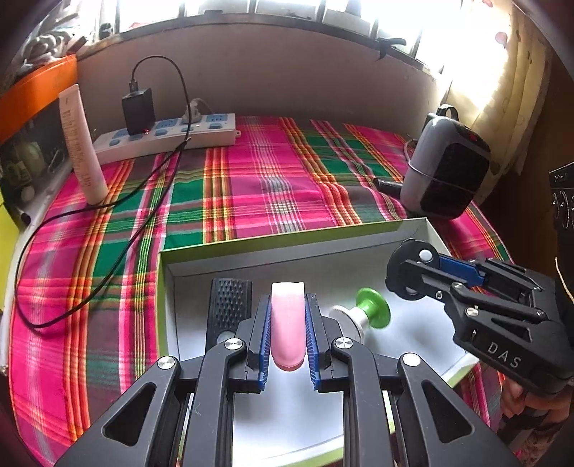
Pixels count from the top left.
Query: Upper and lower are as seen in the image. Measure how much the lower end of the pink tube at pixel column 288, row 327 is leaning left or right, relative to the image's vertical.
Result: 1 deg right
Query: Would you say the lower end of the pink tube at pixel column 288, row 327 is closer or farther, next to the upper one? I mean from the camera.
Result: closer
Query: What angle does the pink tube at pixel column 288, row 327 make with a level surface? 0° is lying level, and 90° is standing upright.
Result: 4 deg
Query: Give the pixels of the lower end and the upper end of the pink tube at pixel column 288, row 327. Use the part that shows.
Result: column 288, row 371 and column 287, row 282
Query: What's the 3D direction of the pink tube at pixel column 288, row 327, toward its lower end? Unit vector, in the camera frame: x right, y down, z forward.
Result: [0.01, 0.81, -0.59]
